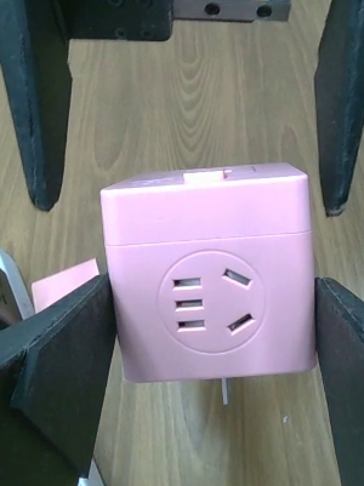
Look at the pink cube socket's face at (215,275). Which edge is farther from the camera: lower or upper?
the lower edge
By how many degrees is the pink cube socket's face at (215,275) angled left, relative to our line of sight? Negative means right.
3
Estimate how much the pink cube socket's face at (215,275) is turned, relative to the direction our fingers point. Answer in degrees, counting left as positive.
0
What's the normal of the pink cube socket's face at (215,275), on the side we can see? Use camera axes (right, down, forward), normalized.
(-0.11, 0.21, -0.97)
